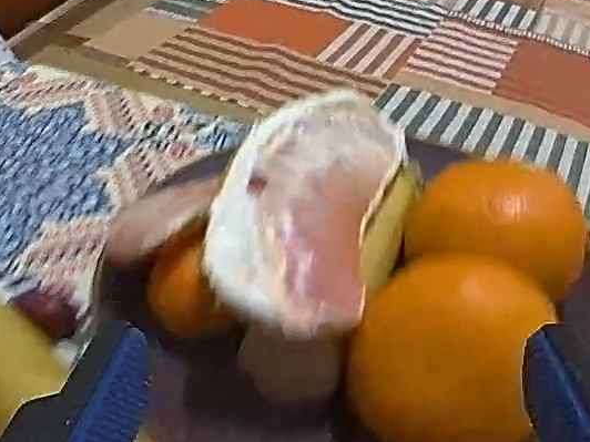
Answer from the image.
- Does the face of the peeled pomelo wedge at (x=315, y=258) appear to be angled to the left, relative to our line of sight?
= Nope
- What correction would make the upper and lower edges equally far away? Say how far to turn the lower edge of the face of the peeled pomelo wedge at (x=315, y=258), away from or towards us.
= Turn it 39° away from us
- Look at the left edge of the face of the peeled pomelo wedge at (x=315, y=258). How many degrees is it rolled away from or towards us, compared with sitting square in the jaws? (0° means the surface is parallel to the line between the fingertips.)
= 22° towards us
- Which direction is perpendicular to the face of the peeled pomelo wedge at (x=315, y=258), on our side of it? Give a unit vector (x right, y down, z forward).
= [0.35, -0.62, -0.70]
